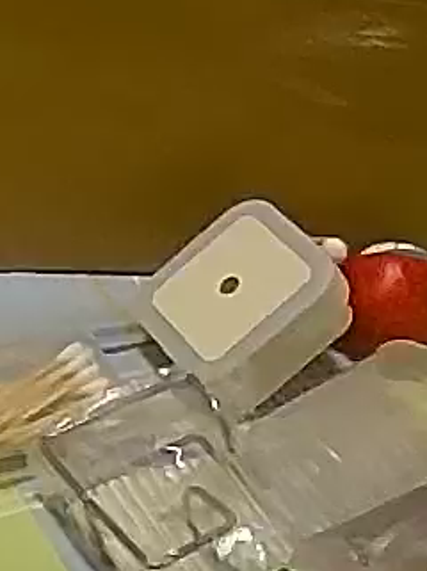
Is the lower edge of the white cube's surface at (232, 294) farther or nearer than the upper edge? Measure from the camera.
nearer
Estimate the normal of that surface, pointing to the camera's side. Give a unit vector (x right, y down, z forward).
[-0.48, -0.55, -0.68]
